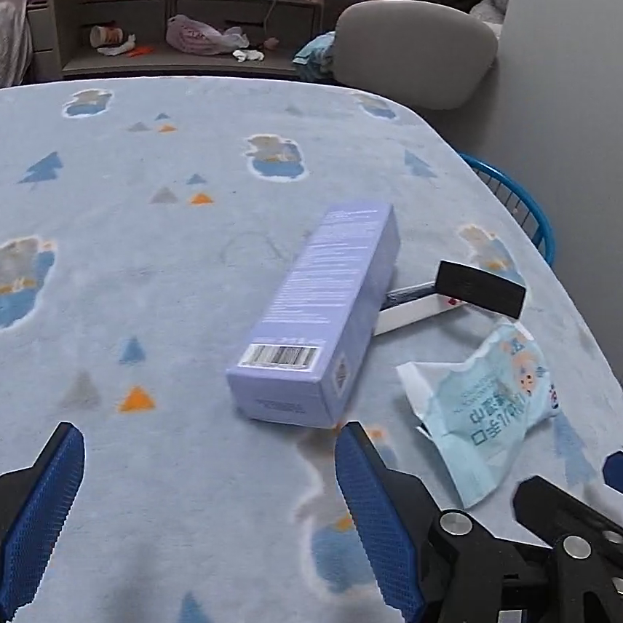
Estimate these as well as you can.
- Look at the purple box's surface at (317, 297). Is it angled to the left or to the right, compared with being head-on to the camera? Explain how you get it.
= Normal (right, down, forward): [-0.25, -0.77, -0.58]
Result: Left.
